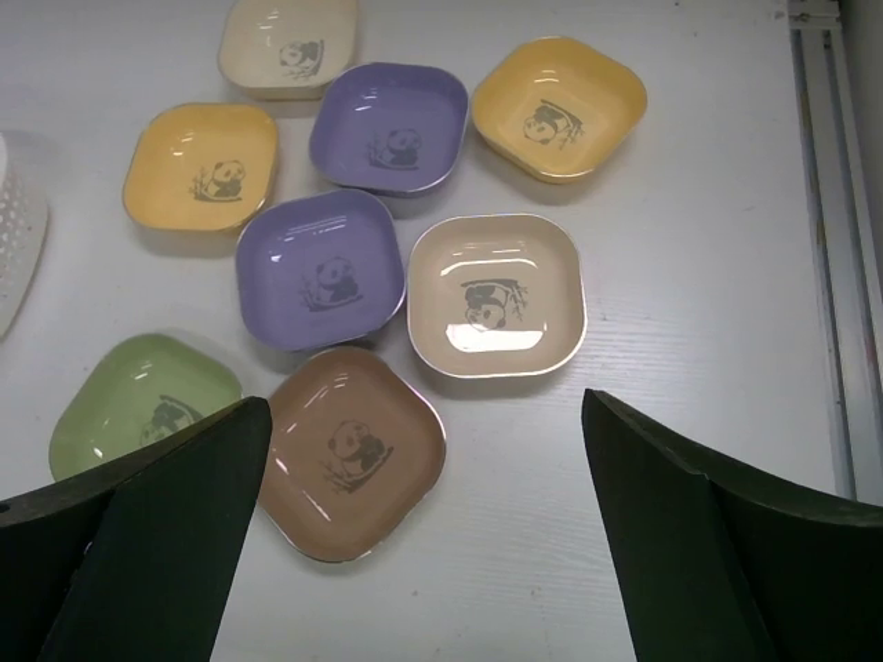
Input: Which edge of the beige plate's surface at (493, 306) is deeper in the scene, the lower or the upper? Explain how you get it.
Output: Normal (right, down, forward): (-0.08, -0.34, -0.94)
Result: Upper
